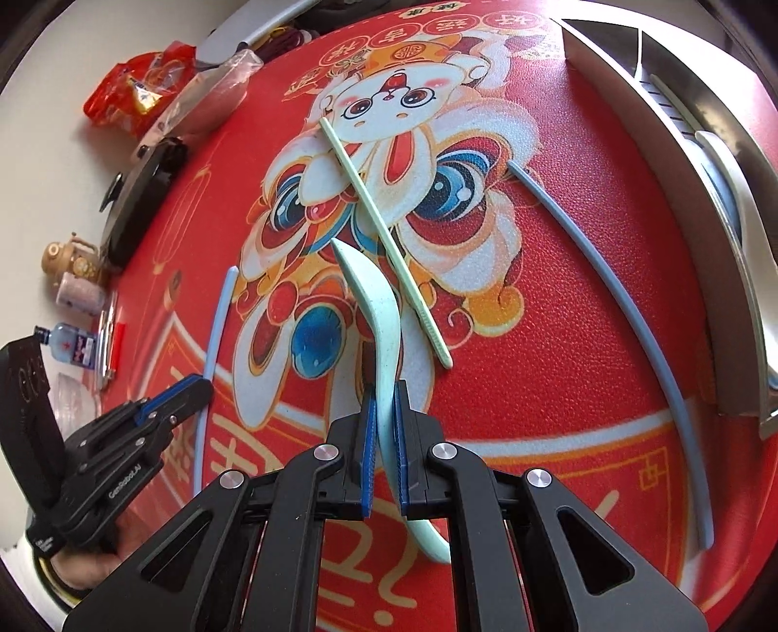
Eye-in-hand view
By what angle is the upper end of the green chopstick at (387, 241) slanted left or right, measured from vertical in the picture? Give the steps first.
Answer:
Ends: upper (321, 118); lower (448, 369)
Result: 27° left
